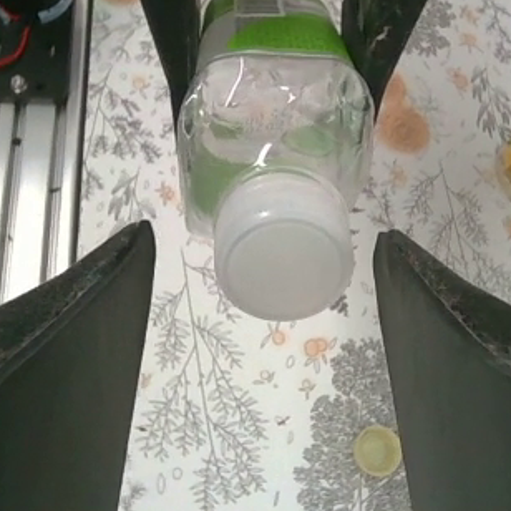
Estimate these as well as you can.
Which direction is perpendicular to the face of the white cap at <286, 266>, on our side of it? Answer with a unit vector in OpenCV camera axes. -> x=0.07, y=0.58, z=-0.81
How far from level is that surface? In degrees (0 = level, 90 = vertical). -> 52°
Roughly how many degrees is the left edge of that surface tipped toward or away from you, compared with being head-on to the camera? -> Toward me by 8°
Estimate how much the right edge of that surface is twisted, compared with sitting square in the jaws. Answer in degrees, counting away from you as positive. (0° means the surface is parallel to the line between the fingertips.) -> 6
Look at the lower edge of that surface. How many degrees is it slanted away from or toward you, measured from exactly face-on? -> Away from me by 36°
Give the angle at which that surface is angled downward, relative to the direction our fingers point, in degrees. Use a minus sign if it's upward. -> -23
